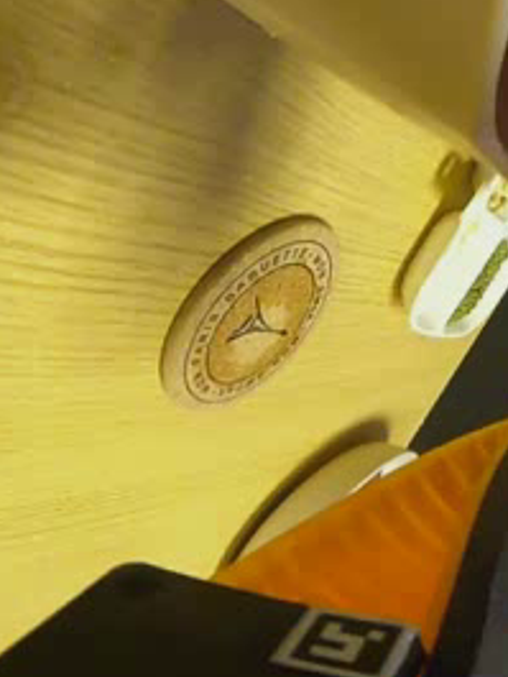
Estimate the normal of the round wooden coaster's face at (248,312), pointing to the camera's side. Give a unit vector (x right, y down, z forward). (0.71, 0.51, -0.49)
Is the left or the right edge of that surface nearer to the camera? left
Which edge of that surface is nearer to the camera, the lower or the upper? upper
